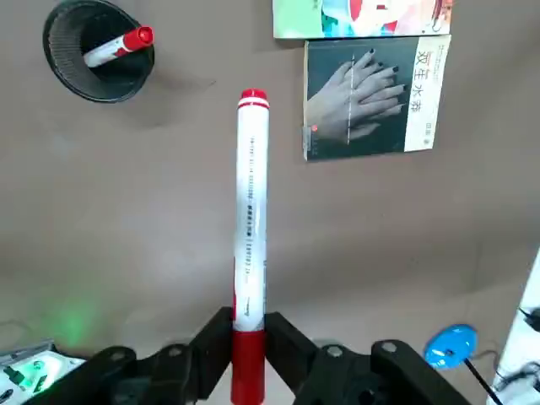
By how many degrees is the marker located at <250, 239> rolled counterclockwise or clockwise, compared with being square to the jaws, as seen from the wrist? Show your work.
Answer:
Ends: upper <255, 88>; lower <246, 404>
Axis, lower to upper (right, down, forward): (0.02, -1.00, 0.08)
Fingers: (0.01, -0.11, 0.99)
Result: CW by 2 deg
